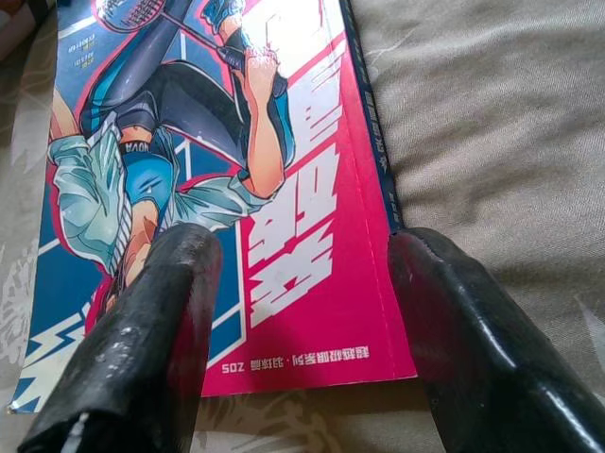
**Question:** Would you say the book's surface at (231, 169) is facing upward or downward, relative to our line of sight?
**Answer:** upward

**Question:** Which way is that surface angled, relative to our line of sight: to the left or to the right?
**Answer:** to the left

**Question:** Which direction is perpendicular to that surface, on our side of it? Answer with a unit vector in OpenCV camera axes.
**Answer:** [-0.40, -0.25, -0.88]

